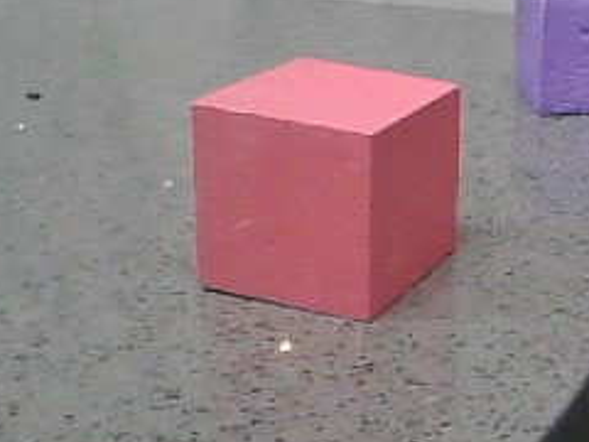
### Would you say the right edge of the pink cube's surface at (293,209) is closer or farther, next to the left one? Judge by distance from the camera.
closer

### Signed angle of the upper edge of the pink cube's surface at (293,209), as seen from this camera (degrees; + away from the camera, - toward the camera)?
-23

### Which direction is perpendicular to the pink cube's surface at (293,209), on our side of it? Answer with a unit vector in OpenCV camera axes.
(-0.53, 0.34, -0.78)

